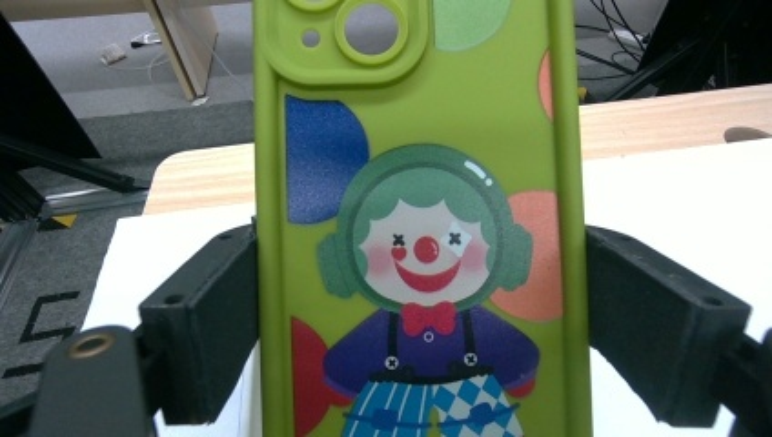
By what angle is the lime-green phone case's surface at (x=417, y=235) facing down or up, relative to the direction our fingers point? 19 deg up
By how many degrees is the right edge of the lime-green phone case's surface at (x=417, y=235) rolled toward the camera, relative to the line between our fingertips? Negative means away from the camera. -1
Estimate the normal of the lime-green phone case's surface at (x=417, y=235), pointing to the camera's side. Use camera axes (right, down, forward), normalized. x=0.01, y=-0.03, z=-1.00
